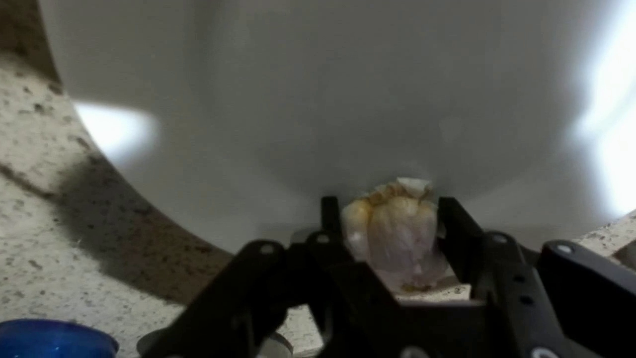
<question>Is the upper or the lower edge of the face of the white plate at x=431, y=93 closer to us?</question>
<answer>The upper edge</answer>
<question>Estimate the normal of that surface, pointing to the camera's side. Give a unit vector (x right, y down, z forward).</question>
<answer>[0.03, 0.73, -0.68]</answer>
